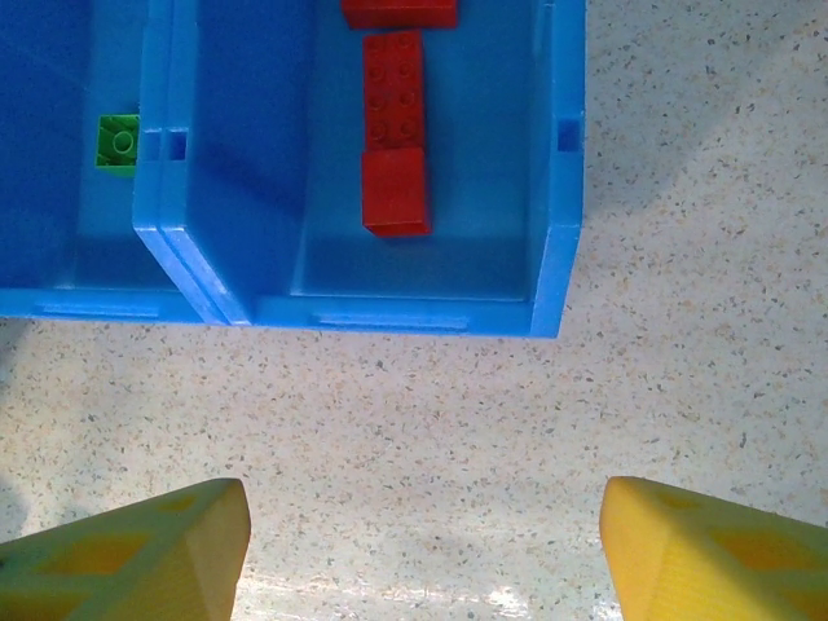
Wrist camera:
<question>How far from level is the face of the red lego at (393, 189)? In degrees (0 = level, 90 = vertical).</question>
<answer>2°</answer>
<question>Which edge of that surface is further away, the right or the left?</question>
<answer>the left edge</answer>
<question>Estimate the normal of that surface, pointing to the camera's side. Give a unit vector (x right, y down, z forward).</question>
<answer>[-0.14, -0.05, -0.99]</answer>
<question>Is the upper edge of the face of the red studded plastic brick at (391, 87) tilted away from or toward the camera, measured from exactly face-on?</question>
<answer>away from the camera</answer>
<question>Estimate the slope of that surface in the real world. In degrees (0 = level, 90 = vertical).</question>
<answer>3°</answer>
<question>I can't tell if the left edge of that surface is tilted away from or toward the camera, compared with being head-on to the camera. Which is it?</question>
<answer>away from the camera</answer>
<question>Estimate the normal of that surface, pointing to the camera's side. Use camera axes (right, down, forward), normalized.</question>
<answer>[-0.13, -0.08, -0.99]</answer>
